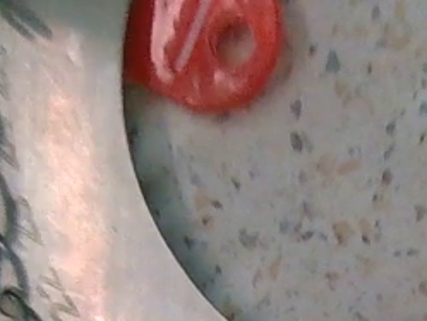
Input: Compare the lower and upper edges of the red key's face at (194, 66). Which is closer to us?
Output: lower
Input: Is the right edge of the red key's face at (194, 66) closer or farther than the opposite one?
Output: closer
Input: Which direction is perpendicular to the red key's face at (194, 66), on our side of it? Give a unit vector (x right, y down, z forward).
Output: x=-0.25, y=-0.22, z=-0.94
